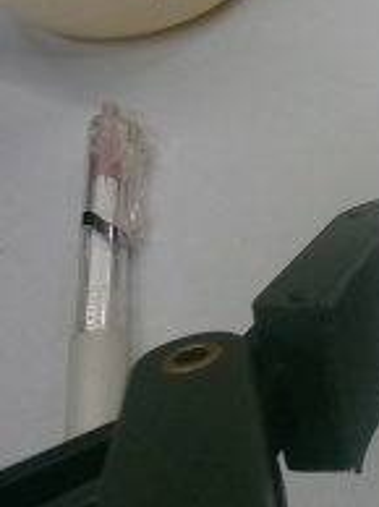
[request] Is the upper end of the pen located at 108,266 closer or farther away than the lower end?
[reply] Farther away
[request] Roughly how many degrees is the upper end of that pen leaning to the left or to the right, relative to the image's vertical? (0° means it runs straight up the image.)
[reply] 6 deg right
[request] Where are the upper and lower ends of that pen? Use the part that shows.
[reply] 125,107 and 90,432
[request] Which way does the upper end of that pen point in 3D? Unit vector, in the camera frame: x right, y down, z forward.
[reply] [0.01, -0.82, 0.57]
